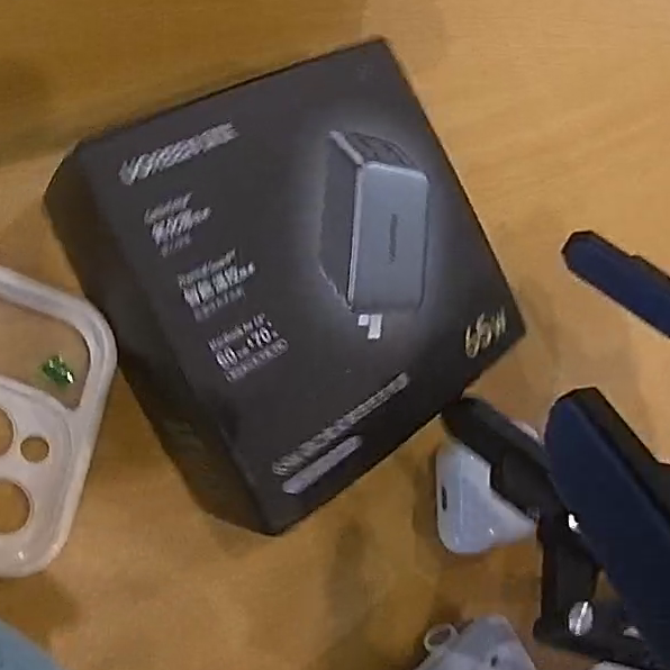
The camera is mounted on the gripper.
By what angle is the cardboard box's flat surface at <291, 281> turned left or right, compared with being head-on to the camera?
right by 29 degrees
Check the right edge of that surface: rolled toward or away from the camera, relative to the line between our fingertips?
away from the camera
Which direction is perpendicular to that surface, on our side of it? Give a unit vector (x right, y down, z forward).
x=0.54, y=-0.05, z=-0.84
